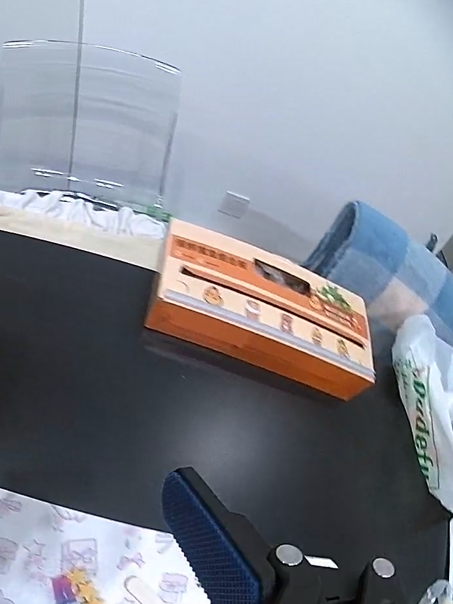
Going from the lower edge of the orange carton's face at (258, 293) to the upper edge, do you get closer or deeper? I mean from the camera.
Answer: deeper
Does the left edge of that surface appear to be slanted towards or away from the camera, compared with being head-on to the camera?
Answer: towards the camera
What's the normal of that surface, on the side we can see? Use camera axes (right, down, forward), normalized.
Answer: (0.42, -0.54, -0.73)
